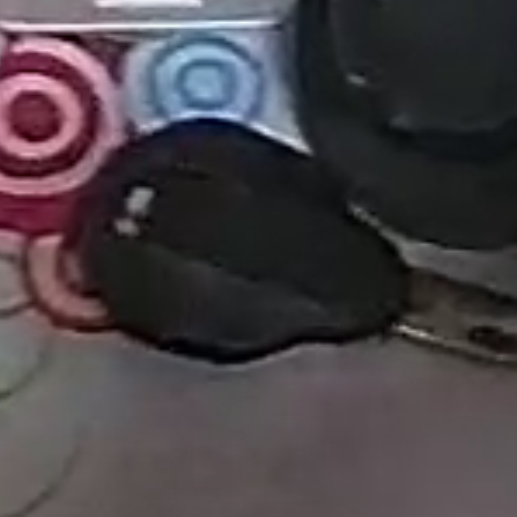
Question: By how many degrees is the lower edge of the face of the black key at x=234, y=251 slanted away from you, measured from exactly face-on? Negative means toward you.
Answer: -22

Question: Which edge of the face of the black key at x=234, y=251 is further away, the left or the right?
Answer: Right.

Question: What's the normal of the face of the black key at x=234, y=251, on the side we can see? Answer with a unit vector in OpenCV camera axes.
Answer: (0.15, -0.37, -0.92)

